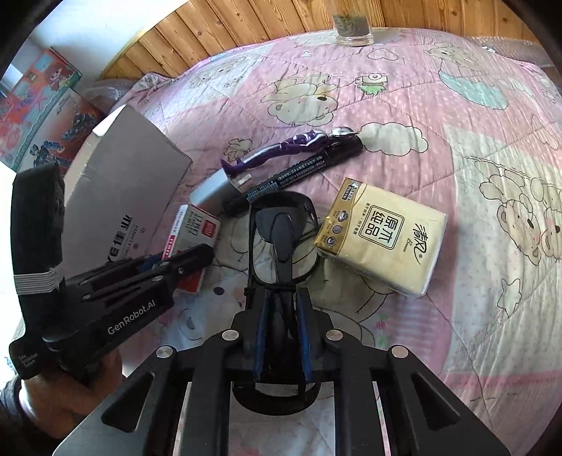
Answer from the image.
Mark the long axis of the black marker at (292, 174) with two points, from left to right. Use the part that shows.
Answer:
(223, 211) and (362, 142)
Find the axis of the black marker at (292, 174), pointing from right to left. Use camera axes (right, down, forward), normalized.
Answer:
(-0.89, 0.43, 0.17)
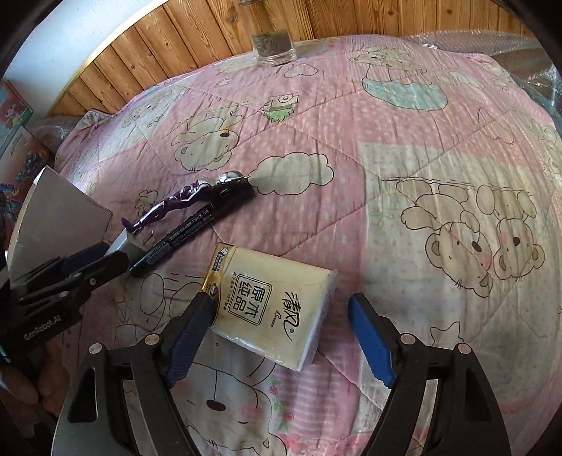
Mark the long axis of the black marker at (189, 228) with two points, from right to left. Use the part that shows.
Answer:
(250, 184) and (132, 276)
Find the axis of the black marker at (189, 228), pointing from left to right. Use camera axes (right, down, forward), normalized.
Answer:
(0.83, -0.56, 0.02)
